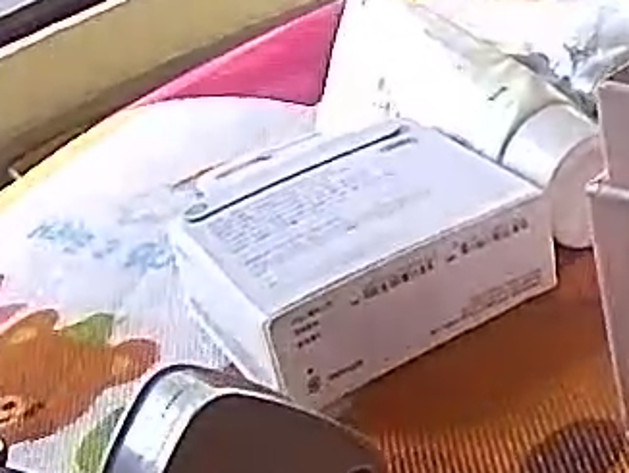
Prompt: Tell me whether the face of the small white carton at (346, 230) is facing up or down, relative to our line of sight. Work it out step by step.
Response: Normal (right, down, forward): (-0.23, -0.87, -0.43)
Result: Up

